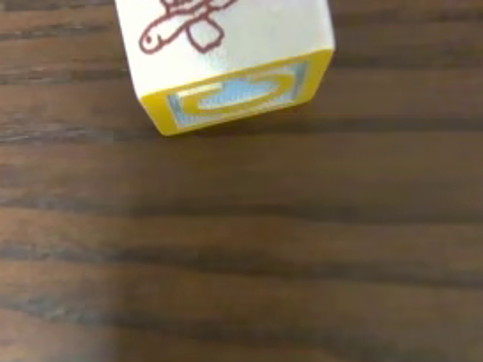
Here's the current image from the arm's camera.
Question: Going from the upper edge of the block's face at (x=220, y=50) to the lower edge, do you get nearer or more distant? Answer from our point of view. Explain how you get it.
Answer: Normal (right, down, forward): x=0.00, y=-0.09, z=-1.00
Result: nearer

